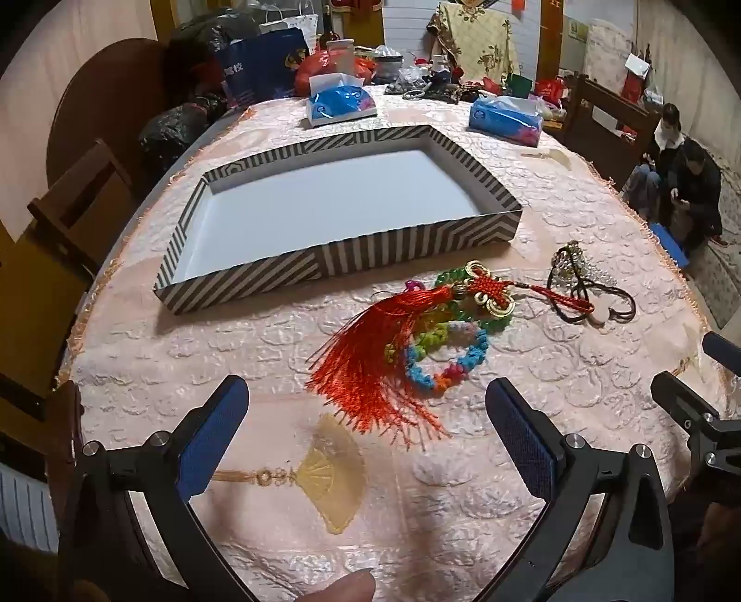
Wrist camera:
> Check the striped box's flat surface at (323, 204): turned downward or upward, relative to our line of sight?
up
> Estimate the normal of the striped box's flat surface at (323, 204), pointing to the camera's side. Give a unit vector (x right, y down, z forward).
(-0.07, -0.58, -0.81)
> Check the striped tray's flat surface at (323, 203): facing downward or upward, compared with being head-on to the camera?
up
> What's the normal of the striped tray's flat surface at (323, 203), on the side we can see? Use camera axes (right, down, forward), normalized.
(-0.07, -0.58, -0.81)
